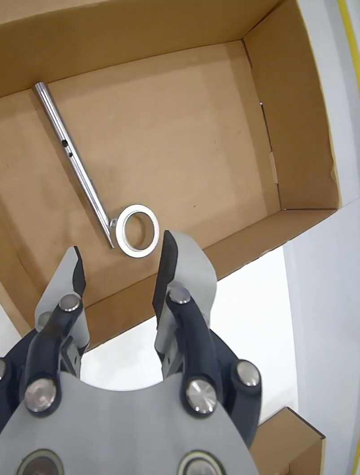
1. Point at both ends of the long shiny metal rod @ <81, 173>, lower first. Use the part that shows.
<116, 246> and <37, 83>
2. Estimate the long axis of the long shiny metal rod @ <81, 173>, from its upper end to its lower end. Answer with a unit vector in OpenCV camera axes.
x=0.33, y=0.89, z=0.32
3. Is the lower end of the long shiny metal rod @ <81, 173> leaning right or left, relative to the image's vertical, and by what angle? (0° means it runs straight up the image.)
Right by 26 deg
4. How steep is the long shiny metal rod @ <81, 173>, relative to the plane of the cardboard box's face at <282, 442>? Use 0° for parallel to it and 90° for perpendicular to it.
81 deg
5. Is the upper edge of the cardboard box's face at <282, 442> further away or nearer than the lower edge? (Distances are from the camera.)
Further away
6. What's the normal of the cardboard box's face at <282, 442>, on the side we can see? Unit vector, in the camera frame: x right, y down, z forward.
x=-0.21, y=-0.87, z=-0.44
